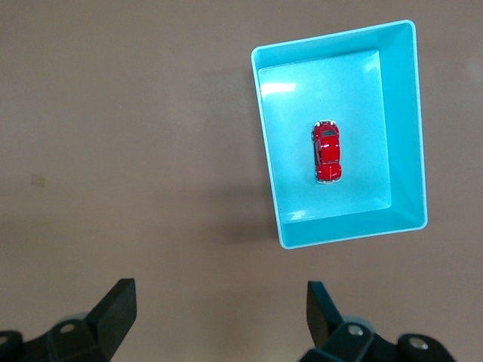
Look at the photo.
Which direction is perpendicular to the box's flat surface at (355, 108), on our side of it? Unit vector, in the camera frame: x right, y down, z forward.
(-0.04, 0.17, -0.98)
